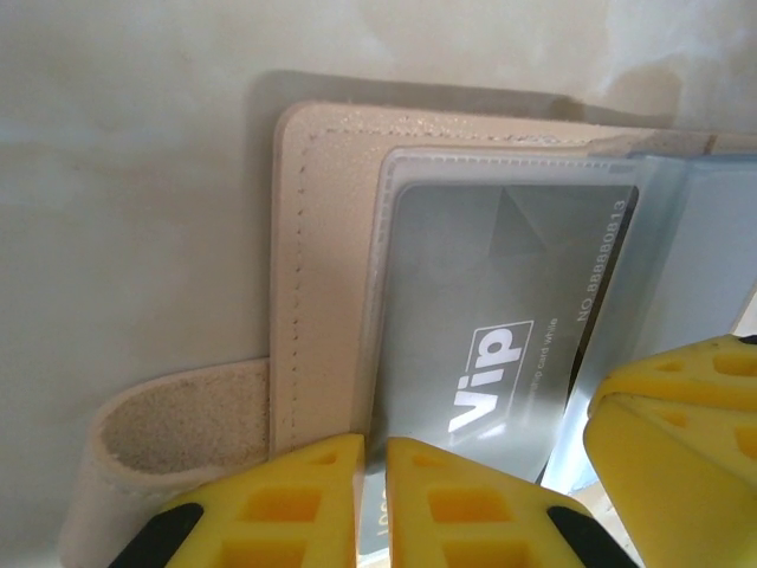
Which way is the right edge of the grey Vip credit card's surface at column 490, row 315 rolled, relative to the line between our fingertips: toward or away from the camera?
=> away from the camera
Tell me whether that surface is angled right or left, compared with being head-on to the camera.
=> right
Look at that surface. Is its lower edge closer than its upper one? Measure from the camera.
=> nope
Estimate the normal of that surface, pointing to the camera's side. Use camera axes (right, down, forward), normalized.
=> [0.44, 0.37, -0.82]
